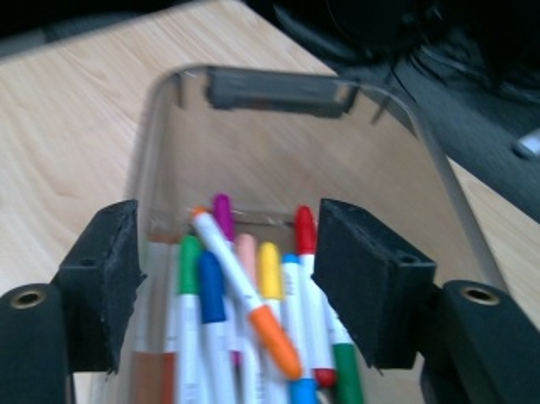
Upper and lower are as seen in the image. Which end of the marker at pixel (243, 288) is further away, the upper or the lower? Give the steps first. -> Ends: lower (297, 377); upper (195, 209)
Axis, upper to lower (right, down, forward): x=0.55, y=0.78, z=-0.29
Result: upper
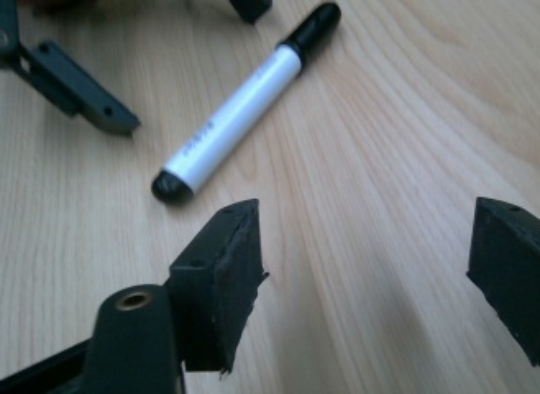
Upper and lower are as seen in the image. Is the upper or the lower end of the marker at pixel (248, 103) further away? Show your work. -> Ends: upper (337, 5); lower (161, 200)
Axis, lower to upper (right, down, forward): x=0.54, y=-0.76, z=0.37
Result: upper
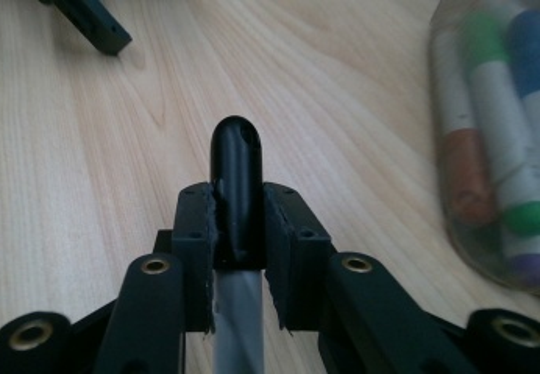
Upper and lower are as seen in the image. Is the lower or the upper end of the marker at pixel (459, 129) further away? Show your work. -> Ends: upper (442, 29); lower (475, 226)
Axis, lower to upper (right, down, forward): x=0.16, y=-0.82, z=0.54
Result: upper
